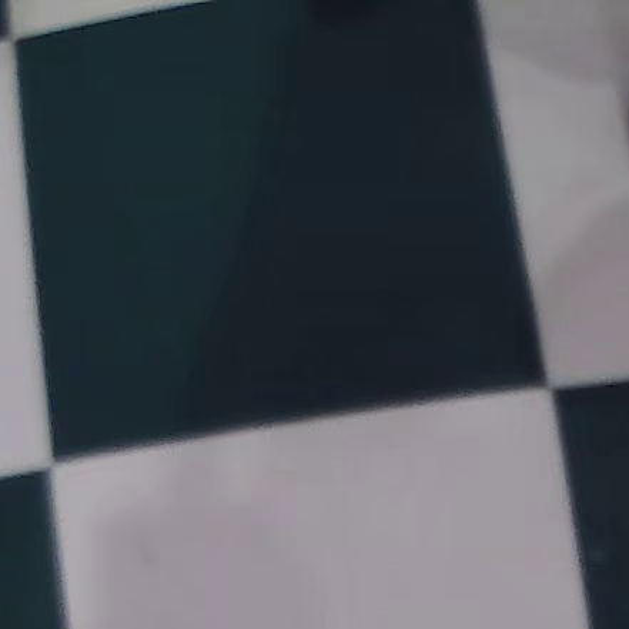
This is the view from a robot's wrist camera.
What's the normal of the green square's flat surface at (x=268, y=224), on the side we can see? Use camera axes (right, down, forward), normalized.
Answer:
(-0.11, -0.27, -0.96)
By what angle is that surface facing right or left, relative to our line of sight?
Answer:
8° left
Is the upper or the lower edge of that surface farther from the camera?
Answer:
upper
